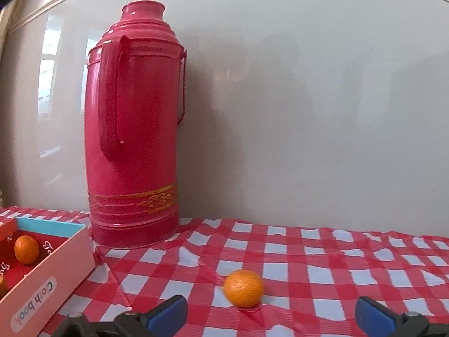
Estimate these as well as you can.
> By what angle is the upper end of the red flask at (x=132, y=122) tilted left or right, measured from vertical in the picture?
Right by 4 deg.
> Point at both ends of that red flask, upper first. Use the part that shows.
(x=152, y=1) and (x=135, y=247)
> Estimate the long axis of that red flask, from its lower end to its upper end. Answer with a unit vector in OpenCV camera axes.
(0.09, -0.97, -0.23)
